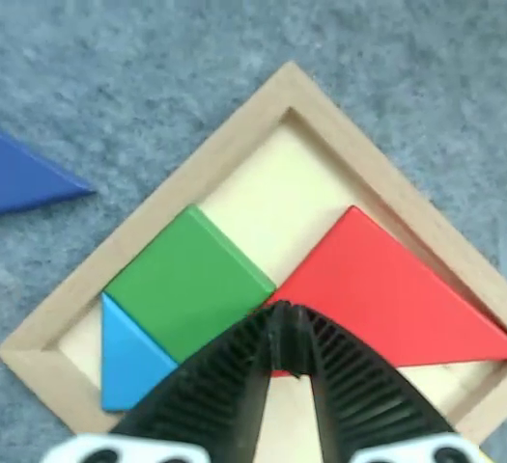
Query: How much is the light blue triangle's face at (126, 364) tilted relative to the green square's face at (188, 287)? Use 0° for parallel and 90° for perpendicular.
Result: 2 deg
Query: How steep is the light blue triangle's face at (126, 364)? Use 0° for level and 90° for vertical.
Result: 2 deg
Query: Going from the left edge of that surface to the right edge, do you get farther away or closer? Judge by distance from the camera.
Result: Closer
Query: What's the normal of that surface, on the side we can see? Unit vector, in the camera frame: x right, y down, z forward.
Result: [-0.14, 0.02, -0.99]
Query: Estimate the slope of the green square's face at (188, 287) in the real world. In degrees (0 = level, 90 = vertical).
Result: 3 deg
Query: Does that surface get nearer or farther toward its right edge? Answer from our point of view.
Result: Nearer
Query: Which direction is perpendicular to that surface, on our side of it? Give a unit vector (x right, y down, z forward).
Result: [-0.17, 0.02, -0.99]
